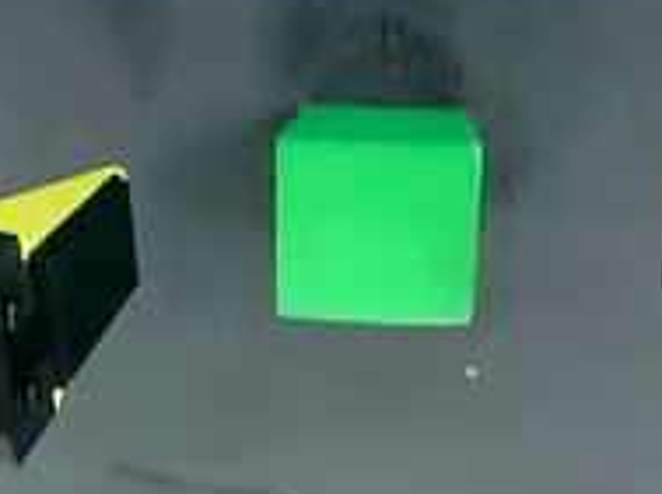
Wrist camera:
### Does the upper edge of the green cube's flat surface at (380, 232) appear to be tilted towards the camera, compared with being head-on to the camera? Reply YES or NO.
YES

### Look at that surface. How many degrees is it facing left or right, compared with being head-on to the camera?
1° left

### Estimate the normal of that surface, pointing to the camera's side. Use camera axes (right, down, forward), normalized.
[-0.08, 0.35, -0.93]

